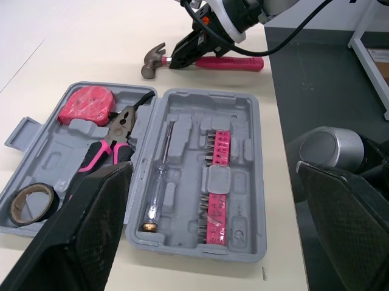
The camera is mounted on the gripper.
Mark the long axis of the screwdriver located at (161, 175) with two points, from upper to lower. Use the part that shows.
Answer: (171, 121) and (150, 232)
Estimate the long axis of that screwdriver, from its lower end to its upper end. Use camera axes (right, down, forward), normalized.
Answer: [0.09, -0.82, 0.56]
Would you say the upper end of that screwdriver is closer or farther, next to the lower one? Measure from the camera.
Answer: Farther
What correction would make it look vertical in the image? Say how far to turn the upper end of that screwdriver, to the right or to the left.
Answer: Turn it 11 degrees left
